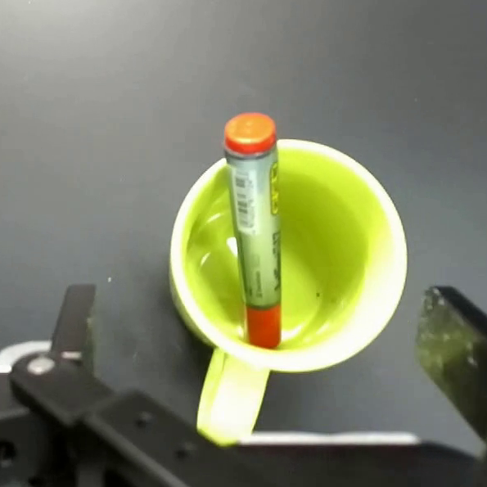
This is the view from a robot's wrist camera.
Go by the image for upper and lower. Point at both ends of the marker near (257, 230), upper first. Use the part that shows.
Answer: (247, 113) and (267, 348)
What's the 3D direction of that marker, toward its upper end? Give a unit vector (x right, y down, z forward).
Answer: (-0.08, -0.68, -0.73)
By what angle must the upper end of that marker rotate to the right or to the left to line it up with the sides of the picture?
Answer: turn it to the right by 5 degrees
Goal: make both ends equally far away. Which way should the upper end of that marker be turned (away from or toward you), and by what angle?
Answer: turn it away from me by 48 degrees
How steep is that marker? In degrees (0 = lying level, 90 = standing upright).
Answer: 53 degrees
